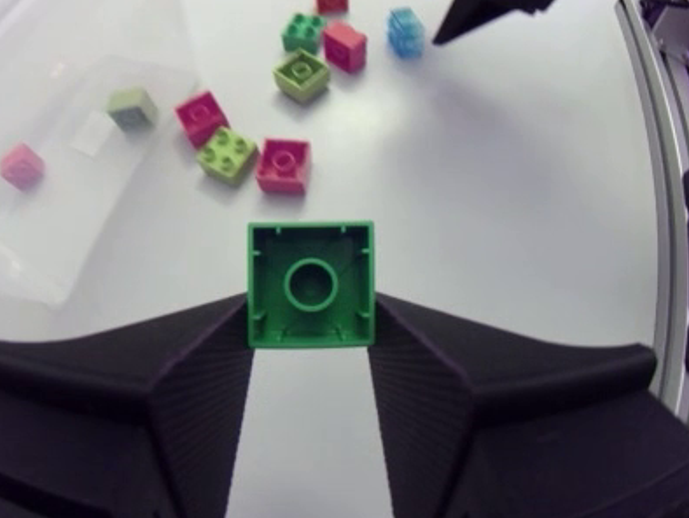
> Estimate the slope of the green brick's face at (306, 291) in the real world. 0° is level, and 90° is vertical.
13°.
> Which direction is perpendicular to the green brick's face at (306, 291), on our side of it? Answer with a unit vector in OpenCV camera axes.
x=0.10, y=-0.07, z=-0.99
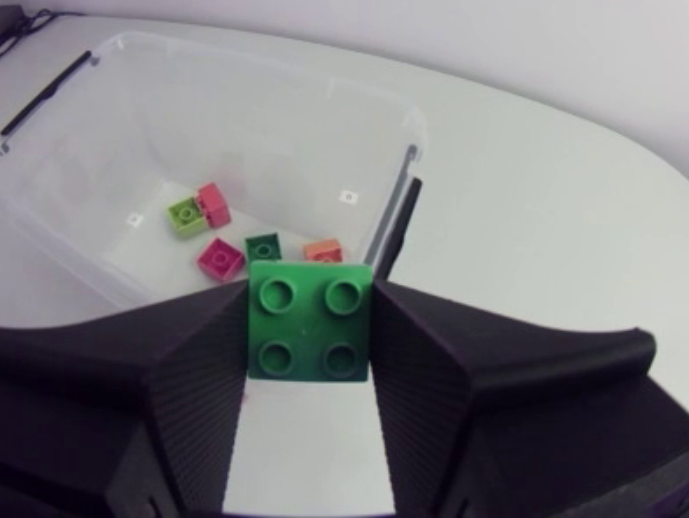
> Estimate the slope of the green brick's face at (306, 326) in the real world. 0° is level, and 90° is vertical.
32°.
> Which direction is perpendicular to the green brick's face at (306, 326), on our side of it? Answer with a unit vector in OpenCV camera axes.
x=0.08, y=0.09, z=-0.99
